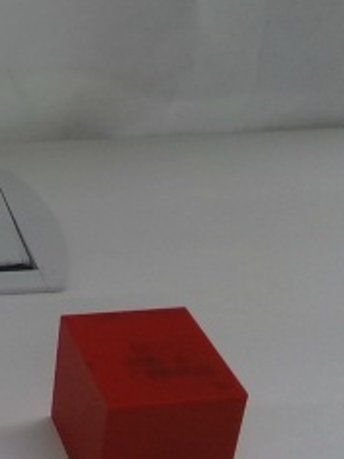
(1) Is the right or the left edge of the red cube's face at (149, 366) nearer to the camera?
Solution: left
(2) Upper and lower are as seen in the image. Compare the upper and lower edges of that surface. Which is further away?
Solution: upper
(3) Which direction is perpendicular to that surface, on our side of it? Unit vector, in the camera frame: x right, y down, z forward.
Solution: x=0.11, y=-0.86, z=-0.50
